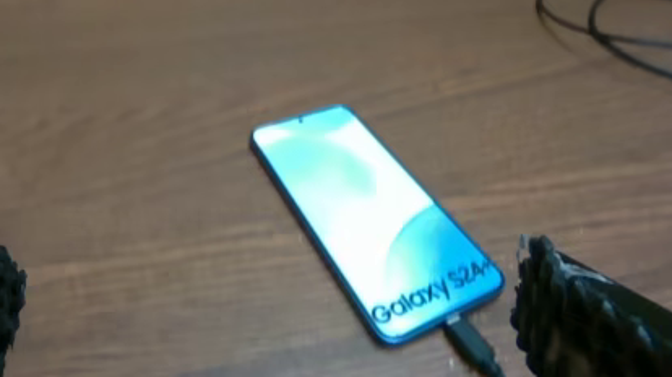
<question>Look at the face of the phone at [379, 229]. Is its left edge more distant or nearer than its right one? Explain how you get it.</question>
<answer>Normal (right, down, forward): [0.09, -0.68, -0.72]
Result: Nearer.</answer>
